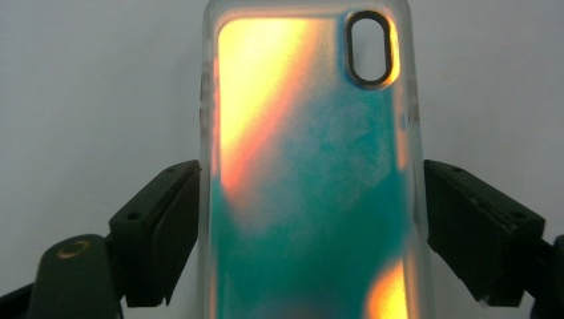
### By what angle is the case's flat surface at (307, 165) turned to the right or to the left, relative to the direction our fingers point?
1° to the left

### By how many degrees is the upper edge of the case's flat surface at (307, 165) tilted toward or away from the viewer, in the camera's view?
6° away from the viewer

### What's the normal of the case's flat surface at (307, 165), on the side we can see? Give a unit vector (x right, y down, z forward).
[-0.03, -0.12, -0.99]

